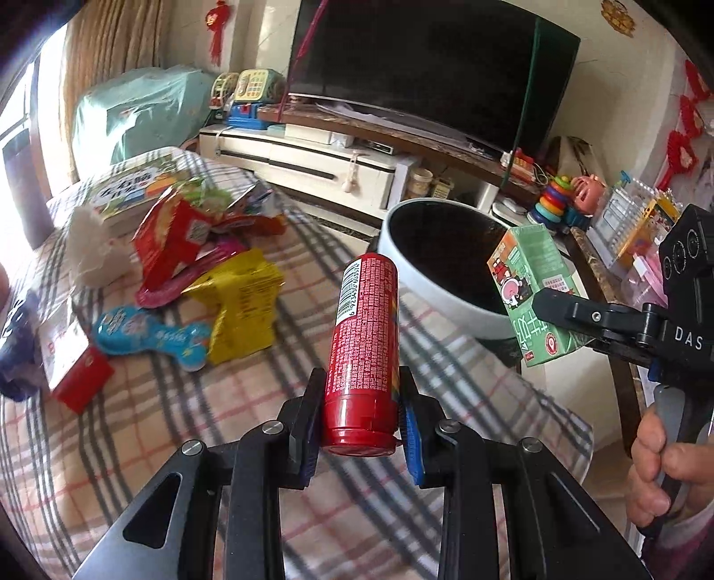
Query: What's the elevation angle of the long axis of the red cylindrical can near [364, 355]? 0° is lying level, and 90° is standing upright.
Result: 4°
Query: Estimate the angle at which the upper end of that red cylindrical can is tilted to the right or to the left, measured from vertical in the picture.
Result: 4° to the right
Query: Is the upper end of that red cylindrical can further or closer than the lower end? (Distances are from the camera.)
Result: further
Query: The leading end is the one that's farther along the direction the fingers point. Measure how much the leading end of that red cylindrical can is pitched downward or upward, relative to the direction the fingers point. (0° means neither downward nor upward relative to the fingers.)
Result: 37° upward
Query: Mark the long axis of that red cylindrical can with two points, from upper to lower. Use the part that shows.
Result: [370, 253] and [357, 456]
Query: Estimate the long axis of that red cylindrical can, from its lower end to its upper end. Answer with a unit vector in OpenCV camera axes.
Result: (0.07, -0.75, 0.66)
